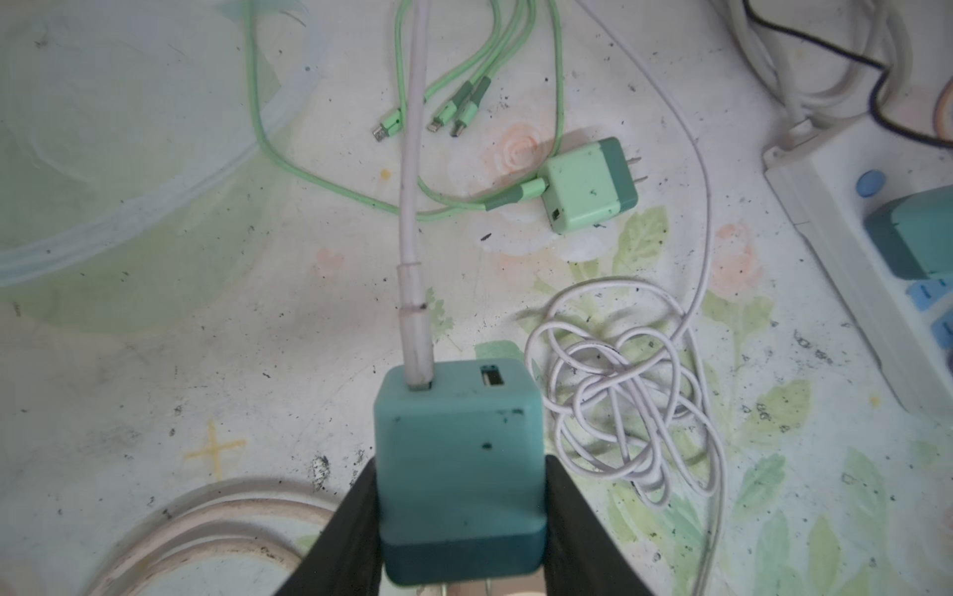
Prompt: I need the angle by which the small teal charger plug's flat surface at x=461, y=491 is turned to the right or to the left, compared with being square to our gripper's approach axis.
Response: 1 deg right

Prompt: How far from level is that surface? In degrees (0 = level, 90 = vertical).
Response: 11 deg

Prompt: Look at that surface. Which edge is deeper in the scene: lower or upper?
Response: lower

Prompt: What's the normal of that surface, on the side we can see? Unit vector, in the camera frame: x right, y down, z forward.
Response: x=0.07, y=0.14, z=-0.99

